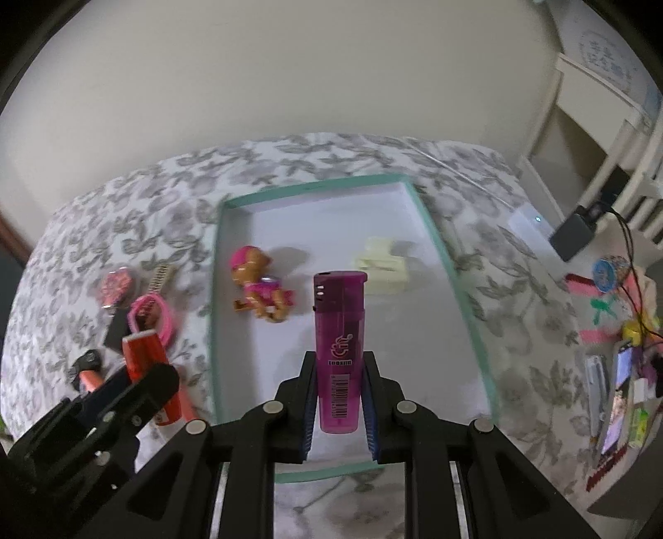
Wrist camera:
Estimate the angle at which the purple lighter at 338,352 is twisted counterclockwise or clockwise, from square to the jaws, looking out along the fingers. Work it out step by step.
Ends: upper 338,270; lower 338,434
Axis, lower to upper (right, down, forward): x=-0.01, y=-0.99, z=-0.15
Fingers: x=0.02, y=-0.17, z=0.99
Result: 0°.

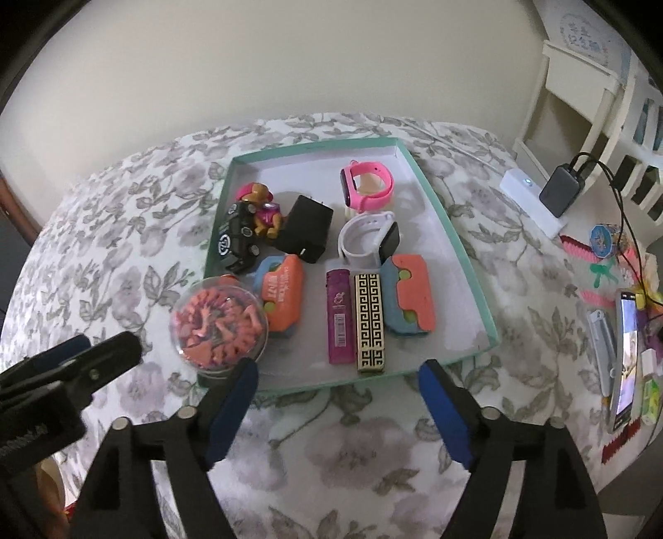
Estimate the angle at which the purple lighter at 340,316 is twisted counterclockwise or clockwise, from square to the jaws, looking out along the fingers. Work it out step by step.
Ends: upper 336,269; lower 343,364
Axis, lower to upper (right, down, forward): x=-0.05, y=-0.84, z=0.54
Fingers: x=0.02, y=-0.17, z=0.99
Result: 5° counterclockwise.

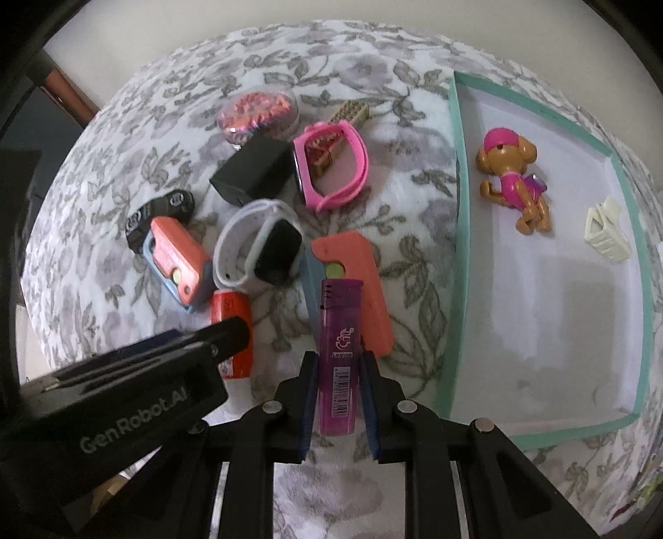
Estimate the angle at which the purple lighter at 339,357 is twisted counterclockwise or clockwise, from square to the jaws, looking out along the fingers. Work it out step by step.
Ends: upper 341,278; lower 336,435
Axis, lower to upper (right, down, forward): x=0.03, y=-0.99, z=0.13
Fingers: x=0.02, y=-0.17, z=0.99
Result: 1° clockwise.

